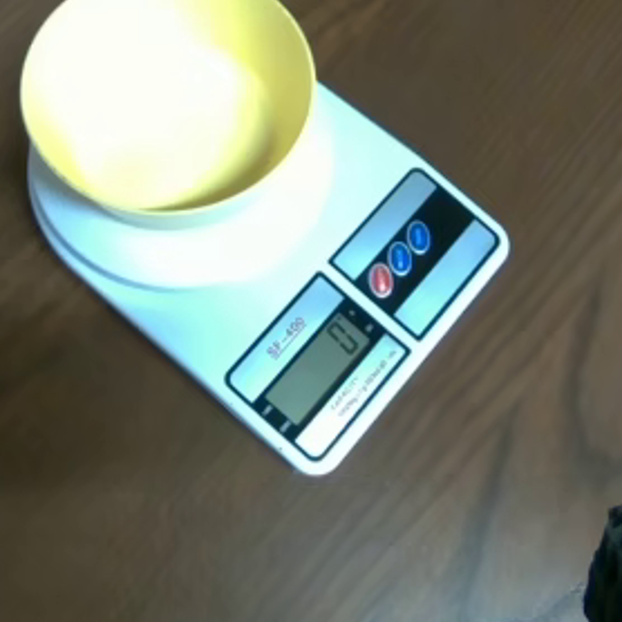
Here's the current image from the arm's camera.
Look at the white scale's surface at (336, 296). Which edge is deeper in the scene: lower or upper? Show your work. Normal (right, down, forward): x=0.17, y=-0.25, z=-0.95
Result: The upper edge.
